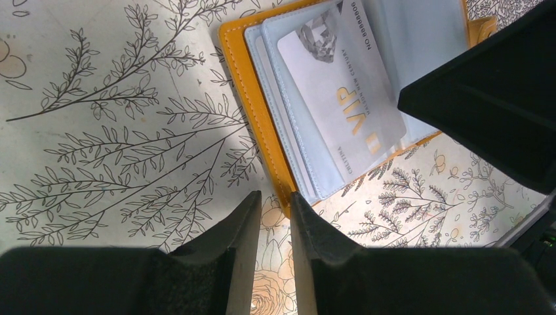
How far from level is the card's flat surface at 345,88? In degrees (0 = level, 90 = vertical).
3 degrees
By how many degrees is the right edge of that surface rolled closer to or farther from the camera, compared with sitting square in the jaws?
farther from the camera by 26 degrees
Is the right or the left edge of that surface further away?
the right edge
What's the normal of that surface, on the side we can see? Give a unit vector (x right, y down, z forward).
(0.43, 0.16, -0.89)
